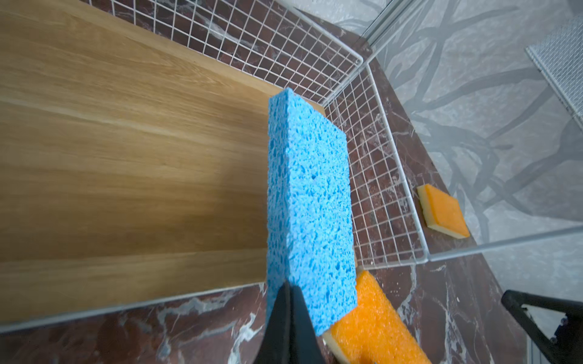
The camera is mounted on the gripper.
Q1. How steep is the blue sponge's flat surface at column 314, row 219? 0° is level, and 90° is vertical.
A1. 19°

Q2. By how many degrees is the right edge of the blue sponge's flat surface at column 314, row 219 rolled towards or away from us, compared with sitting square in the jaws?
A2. 48° away from us

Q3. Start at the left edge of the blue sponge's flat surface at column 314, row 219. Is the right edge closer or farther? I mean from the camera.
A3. Farther

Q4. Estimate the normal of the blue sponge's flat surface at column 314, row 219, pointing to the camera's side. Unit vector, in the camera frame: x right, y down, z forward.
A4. x=0.76, y=-0.16, z=-0.63

